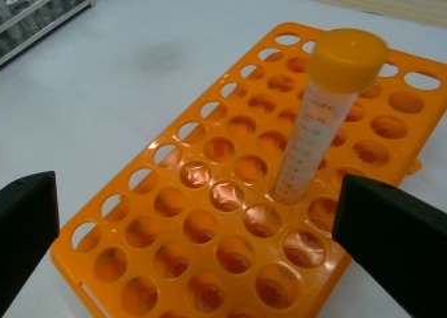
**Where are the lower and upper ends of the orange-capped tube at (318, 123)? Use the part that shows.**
(282, 202) and (359, 30)

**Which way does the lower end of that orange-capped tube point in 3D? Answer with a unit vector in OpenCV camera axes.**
[-0.05, 0.59, 0.80]

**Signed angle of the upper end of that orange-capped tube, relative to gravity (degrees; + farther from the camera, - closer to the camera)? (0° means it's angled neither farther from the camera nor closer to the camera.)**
5

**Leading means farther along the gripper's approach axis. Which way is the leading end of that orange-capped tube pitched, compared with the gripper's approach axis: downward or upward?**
Downward

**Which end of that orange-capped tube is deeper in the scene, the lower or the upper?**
The lower end

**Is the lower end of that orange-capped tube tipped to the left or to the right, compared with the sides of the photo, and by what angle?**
To the left by 24°

